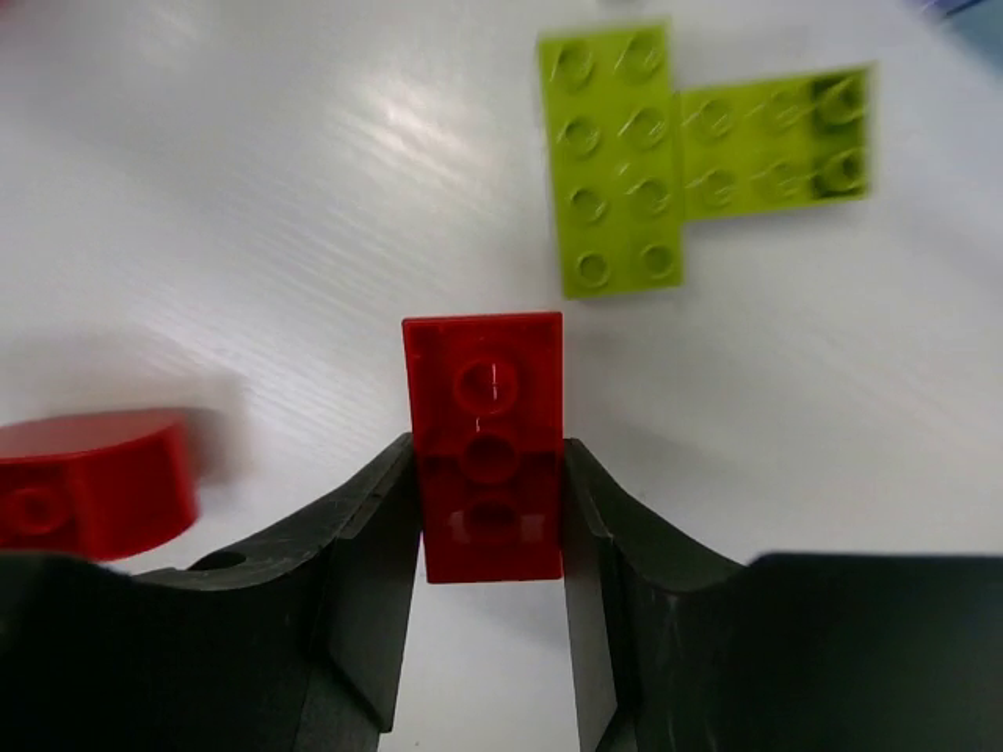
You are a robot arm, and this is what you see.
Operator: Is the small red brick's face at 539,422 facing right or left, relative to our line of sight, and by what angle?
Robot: right by 6 deg
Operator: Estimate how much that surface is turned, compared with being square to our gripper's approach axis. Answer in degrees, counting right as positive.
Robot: 5
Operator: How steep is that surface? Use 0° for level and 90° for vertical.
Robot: 4 deg
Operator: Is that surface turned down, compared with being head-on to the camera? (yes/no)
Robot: yes
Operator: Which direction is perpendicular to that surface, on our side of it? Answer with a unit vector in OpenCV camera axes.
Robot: (0.05, 0.24, -0.97)
